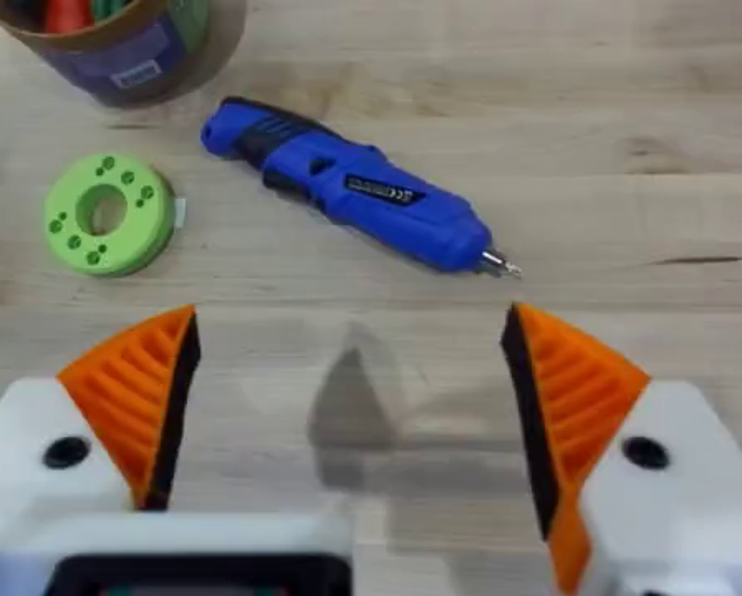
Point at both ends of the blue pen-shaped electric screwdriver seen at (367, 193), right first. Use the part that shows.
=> (519, 274) and (212, 110)
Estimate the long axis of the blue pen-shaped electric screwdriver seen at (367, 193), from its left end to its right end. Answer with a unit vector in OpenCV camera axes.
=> x=0.84, y=0.50, z=-0.22
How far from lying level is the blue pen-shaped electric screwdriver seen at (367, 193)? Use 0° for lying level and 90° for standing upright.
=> 4 deg
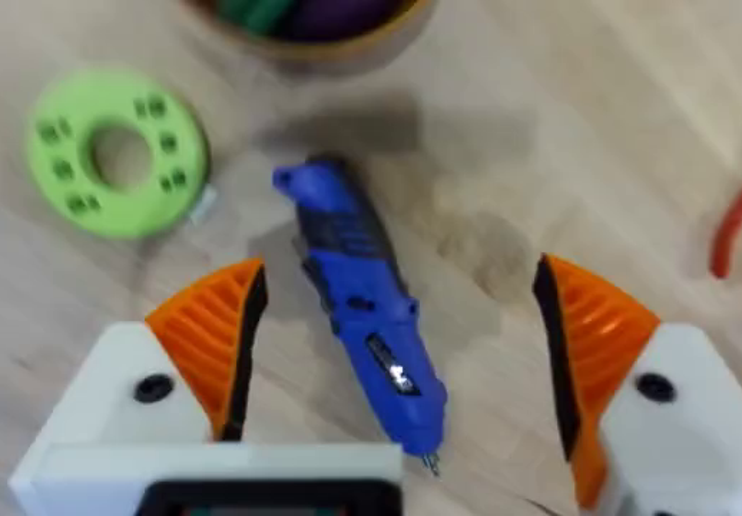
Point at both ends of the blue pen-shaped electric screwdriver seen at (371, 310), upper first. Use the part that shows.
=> (312, 156) and (435, 474)
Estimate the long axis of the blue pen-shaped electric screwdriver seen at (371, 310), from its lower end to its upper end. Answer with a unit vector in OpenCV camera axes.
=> x=-0.35, y=-0.92, z=-0.19
